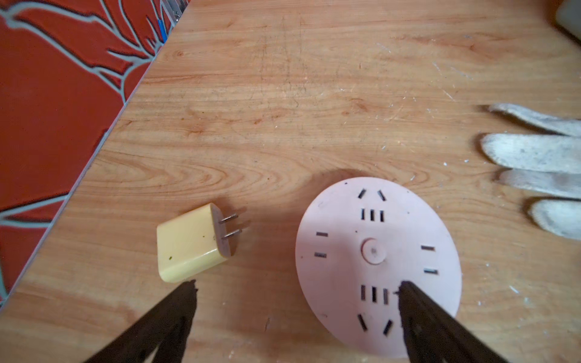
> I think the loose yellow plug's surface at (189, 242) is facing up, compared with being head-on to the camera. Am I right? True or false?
true
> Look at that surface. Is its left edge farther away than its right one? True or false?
true
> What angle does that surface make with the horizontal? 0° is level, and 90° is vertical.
1 deg
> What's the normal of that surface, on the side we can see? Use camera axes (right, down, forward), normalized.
[-0.10, -0.44, -0.89]
